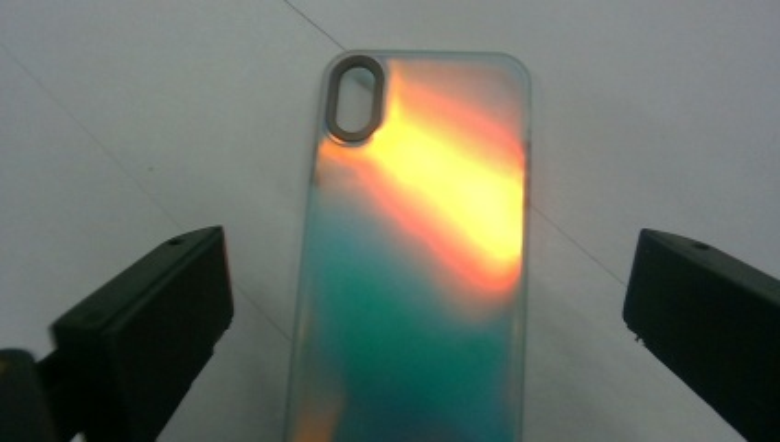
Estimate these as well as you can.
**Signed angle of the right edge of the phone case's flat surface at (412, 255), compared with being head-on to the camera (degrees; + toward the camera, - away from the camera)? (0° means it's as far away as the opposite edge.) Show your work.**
Normal (right, down, forward): [-0.07, -0.14, -0.99]
Result: 1

